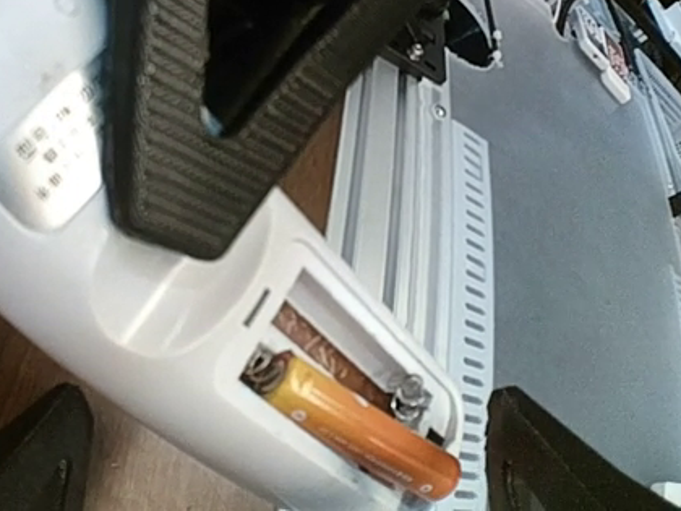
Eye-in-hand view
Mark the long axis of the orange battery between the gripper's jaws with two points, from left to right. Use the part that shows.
(267, 367) and (454, 489)
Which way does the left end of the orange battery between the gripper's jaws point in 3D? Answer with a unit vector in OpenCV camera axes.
[-0.72, -0.61, -0.34]
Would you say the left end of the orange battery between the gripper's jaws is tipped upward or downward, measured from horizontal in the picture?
upward
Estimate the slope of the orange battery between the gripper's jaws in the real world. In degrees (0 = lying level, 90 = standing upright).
2 deg
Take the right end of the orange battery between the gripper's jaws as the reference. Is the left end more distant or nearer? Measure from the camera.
nearer
